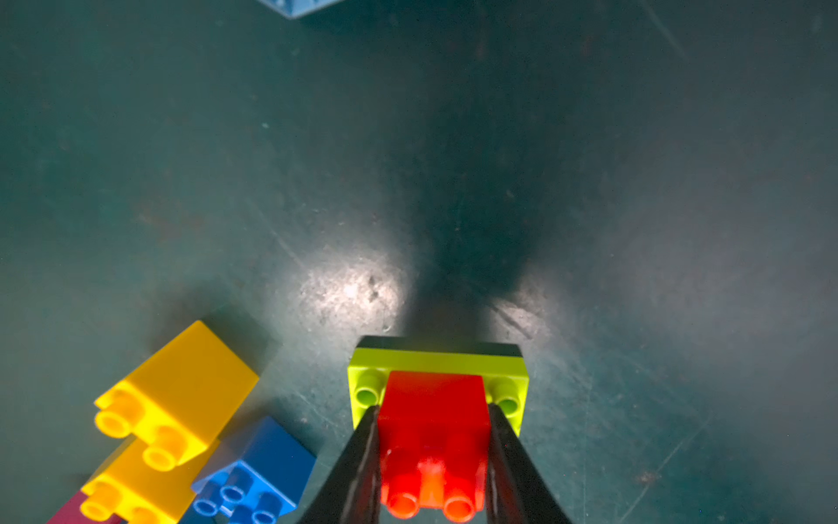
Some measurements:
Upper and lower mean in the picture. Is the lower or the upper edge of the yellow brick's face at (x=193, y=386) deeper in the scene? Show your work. Normal (right, down, forward): (0.79, -0.51, -0.34)
Result: Upper
